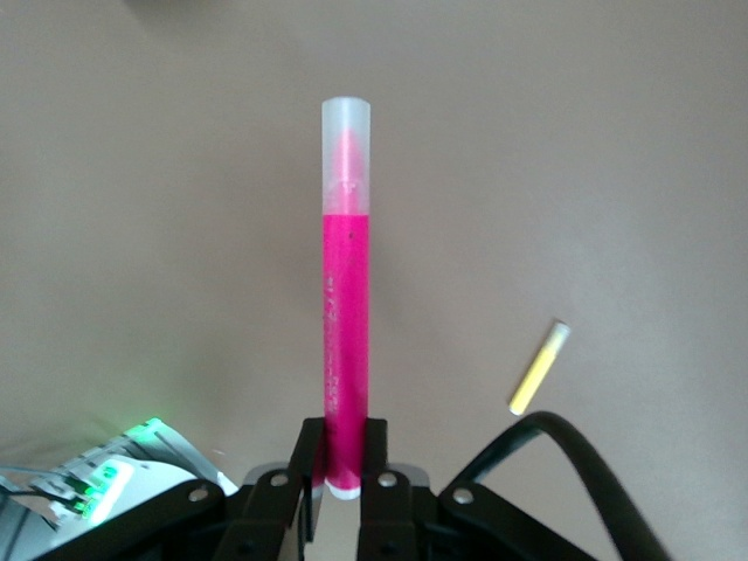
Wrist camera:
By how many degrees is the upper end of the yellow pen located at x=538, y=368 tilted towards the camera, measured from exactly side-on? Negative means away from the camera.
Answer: 28
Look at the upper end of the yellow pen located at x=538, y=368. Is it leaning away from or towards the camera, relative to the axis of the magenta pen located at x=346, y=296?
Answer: towards the camera
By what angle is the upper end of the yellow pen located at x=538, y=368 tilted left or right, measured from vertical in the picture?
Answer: right by 30°
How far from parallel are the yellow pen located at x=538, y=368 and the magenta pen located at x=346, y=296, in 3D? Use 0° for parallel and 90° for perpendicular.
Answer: 26°
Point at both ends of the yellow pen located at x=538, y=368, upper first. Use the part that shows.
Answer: x=564, y=324 and x=512, y=413
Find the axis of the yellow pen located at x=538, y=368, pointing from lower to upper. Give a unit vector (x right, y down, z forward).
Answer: [0.29, -0.85, -0.43]
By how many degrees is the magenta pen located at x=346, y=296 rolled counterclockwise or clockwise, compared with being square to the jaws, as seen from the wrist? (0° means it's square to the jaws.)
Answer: clockwise by 2°
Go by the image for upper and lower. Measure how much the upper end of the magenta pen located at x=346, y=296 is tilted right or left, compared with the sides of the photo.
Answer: 0°
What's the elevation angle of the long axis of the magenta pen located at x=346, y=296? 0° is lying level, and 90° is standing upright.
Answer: 22°
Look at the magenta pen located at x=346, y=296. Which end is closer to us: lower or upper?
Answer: the upper end
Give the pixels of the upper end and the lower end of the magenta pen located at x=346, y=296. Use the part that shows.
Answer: x=347, y=97 and x=344, y=499
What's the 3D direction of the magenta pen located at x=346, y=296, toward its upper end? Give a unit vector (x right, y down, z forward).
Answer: [0.01, -1.00, -0.09]
